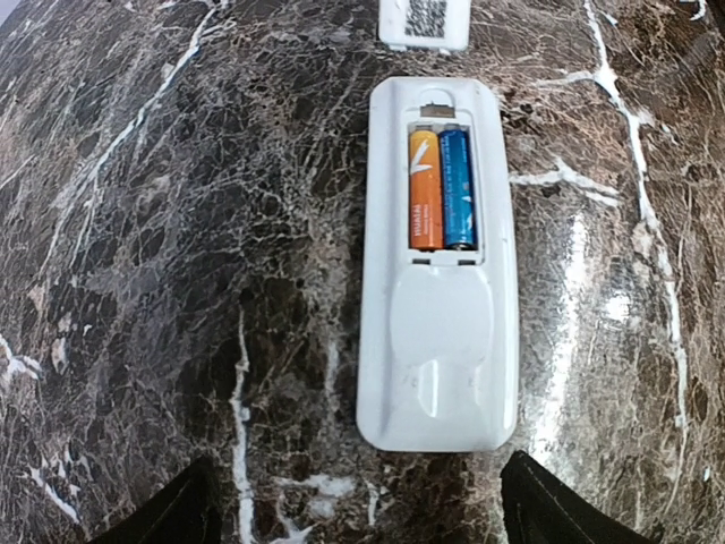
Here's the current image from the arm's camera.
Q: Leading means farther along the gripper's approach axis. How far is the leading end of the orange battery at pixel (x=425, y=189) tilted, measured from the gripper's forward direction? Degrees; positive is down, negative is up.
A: -52
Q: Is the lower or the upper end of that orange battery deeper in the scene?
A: the upper end
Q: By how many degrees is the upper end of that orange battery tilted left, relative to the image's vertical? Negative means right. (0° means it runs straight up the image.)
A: 1
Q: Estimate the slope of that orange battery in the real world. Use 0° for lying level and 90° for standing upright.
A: 0°
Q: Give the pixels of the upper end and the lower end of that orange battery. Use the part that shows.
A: (x=423, y=129) and (x=426, y=249)
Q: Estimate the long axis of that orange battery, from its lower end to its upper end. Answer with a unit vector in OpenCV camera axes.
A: [0.04, -0.97, 0.24]
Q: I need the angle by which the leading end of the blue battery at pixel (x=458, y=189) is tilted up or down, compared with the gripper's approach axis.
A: up by 53°
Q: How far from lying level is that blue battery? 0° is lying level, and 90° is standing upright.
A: 1°
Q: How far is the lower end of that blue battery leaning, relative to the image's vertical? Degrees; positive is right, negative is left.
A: 3
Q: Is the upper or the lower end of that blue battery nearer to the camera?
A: the lower end
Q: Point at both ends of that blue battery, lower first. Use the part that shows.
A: (x=460, y=249) and (x=454, y=129)
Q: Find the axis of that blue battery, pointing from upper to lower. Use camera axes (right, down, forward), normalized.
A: [-0.05, 0.97, -0.24]
